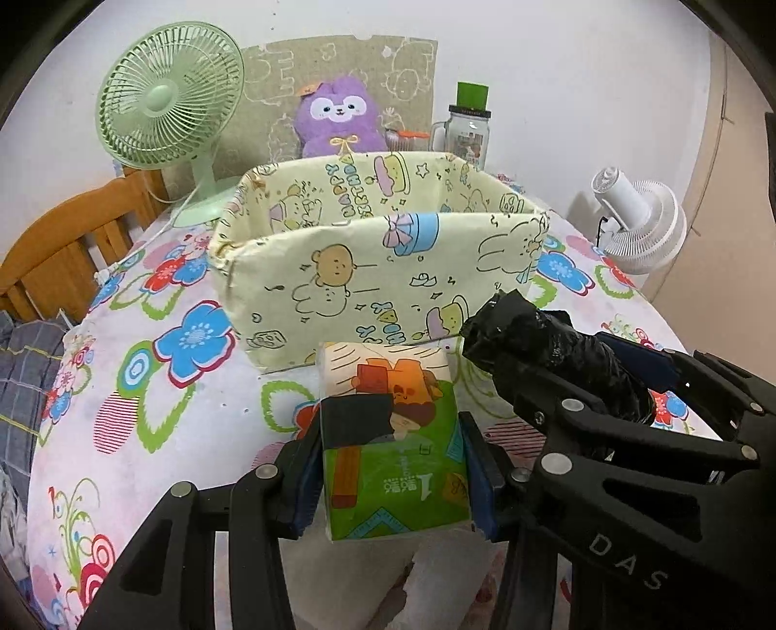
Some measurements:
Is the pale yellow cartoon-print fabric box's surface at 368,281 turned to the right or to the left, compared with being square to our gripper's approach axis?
Right.

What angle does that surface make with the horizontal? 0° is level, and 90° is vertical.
90°.

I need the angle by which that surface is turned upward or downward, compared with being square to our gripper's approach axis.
34° down.

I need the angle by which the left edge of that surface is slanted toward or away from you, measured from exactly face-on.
18° toward.

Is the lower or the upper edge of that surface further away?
Lower.

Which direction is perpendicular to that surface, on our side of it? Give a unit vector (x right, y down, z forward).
(0.30, 0.67, -0.68)

